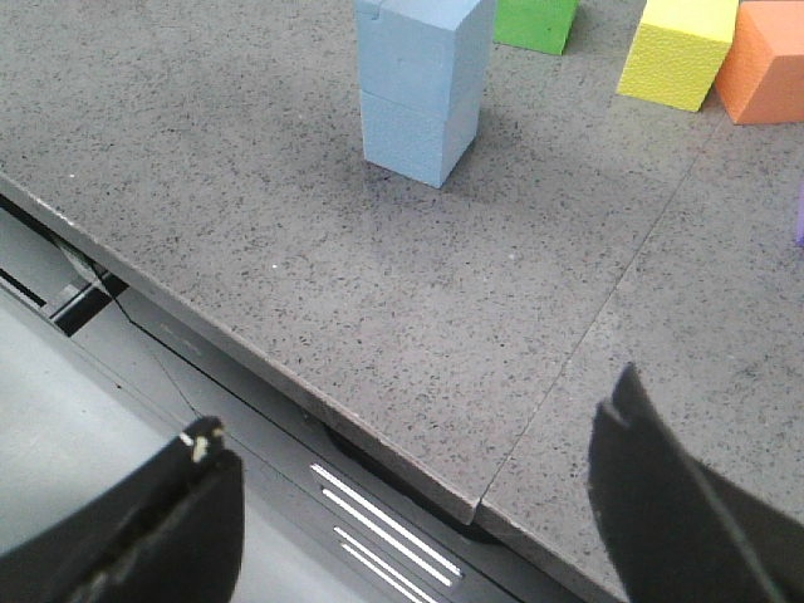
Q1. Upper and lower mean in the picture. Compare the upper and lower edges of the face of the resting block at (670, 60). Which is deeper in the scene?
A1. The lower edge.

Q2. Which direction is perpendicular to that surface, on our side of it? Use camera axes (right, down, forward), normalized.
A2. (-0.39, 0.78, -0.49)

